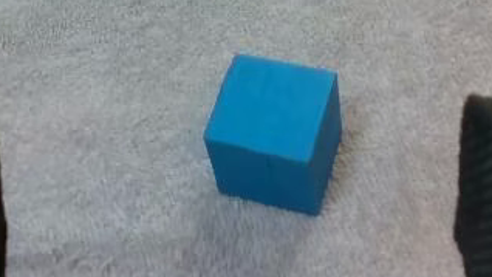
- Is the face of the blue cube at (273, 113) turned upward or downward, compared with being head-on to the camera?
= Up
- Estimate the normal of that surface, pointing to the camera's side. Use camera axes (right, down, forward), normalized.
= [-0.13, -0.56, -0.81]
